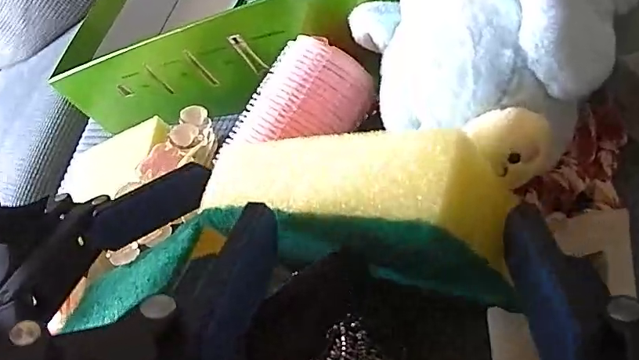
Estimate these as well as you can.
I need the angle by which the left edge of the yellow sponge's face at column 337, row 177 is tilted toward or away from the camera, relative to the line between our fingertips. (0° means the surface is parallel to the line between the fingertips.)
33 degrees away from the camera.
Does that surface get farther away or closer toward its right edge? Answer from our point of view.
Closer.
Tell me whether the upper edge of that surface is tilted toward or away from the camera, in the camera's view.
Away from the camera.
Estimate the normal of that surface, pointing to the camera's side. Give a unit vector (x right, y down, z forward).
[-0.64, -0.41, -0.65]
